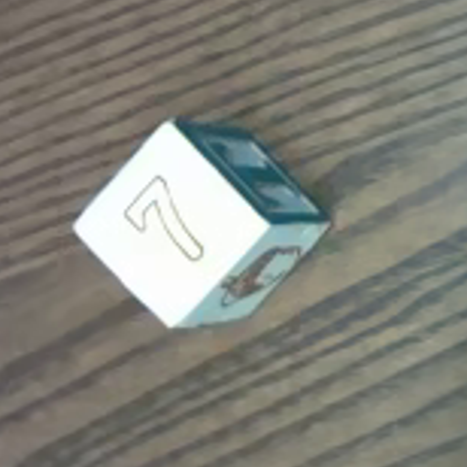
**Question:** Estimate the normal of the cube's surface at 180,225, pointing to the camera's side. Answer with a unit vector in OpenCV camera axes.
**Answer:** (-0.46, 0.04, -0.89)

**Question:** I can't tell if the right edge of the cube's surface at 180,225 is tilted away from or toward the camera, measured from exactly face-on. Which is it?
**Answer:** toward the camera

